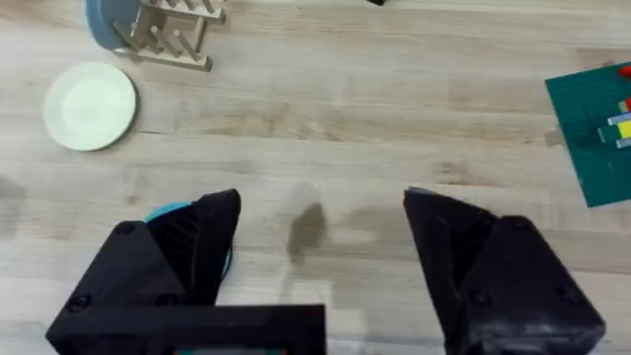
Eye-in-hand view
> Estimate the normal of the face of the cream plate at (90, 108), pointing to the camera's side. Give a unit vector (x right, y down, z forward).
[-0.04, -0.15, -0.99]
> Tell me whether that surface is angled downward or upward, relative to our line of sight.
Up.
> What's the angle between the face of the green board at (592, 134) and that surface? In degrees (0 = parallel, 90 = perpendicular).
3°.
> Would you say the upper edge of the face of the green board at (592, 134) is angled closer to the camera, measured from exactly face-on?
No.
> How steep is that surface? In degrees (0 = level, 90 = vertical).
3°.
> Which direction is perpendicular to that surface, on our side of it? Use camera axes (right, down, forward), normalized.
[-0.09, -0.16, -0.98]
